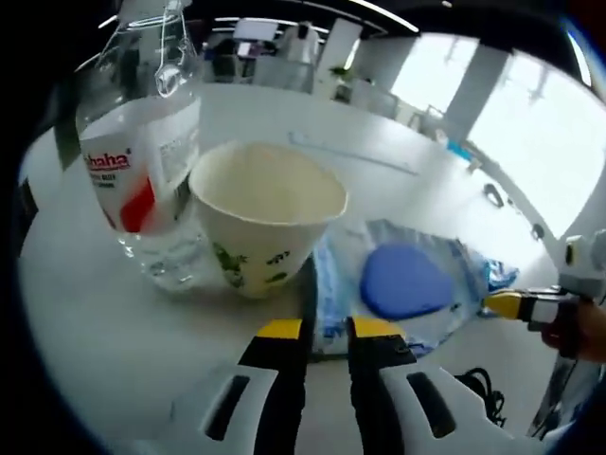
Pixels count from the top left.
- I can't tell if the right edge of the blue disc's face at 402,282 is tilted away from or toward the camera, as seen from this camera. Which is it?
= away from the camera
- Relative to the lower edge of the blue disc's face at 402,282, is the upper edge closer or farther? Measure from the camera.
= farther
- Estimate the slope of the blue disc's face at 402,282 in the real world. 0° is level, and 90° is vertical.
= 3 degrees
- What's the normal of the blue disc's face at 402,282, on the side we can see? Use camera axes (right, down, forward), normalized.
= [0.25, -0.63, -0.73]
